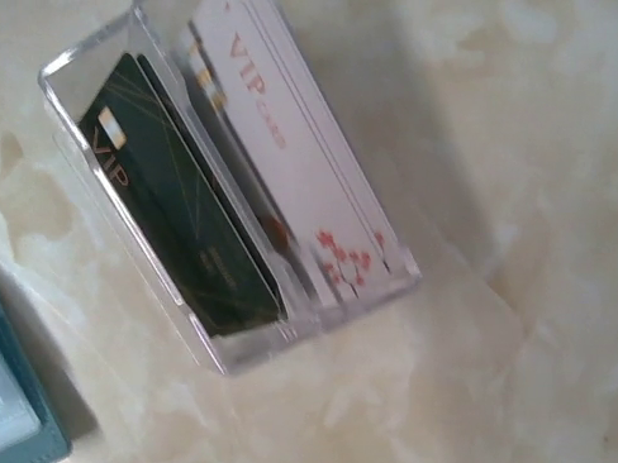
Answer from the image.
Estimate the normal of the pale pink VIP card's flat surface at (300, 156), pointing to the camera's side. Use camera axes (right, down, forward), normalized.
[-0.55, 0.34, -0.76]
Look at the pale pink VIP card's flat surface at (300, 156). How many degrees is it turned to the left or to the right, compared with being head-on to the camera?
Left by 35 degrees
